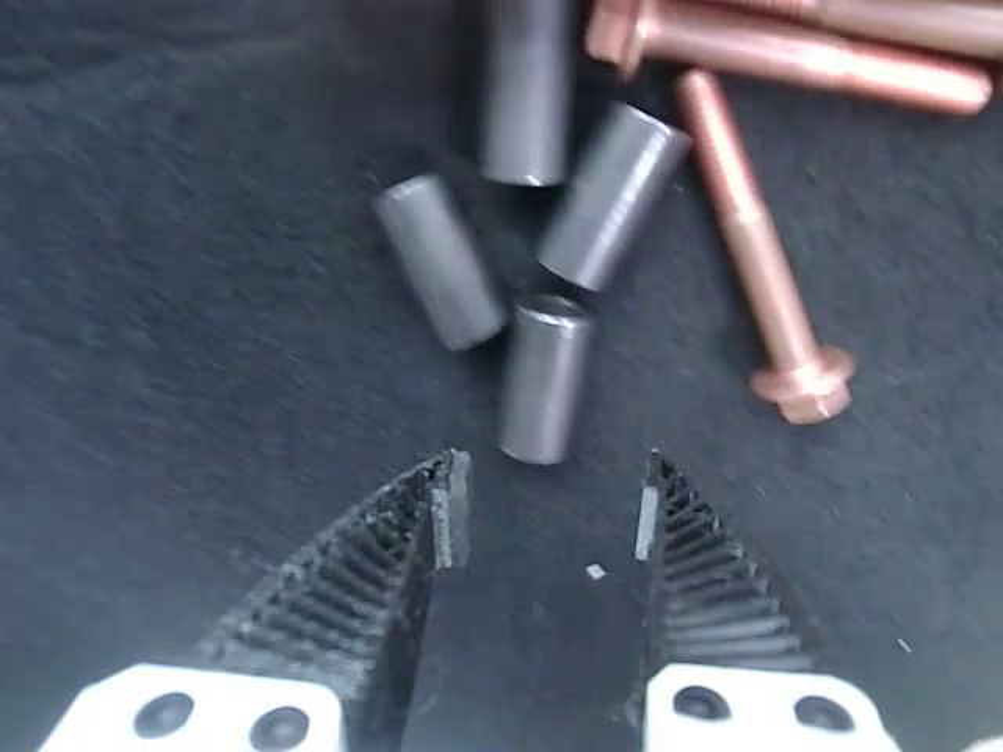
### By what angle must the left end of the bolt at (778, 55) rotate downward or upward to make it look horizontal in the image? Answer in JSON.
{"turn": "down", "degrees": 9}

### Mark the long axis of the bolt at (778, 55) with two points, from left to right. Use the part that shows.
(588, 28) and (993, 89)

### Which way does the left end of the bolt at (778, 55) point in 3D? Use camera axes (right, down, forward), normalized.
(-0.99, -0.13, -0.03)

